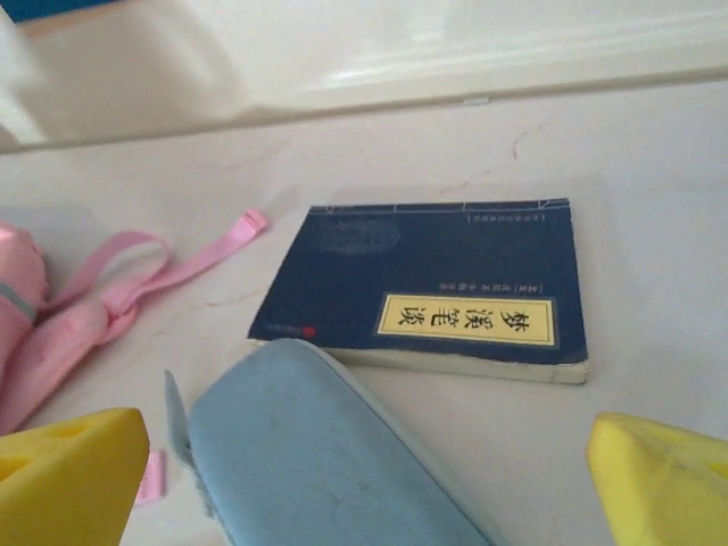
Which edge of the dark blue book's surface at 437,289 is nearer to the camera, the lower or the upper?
The lower edge
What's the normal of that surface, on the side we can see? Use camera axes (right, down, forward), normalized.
[-0.20, -0.69, -0.69]
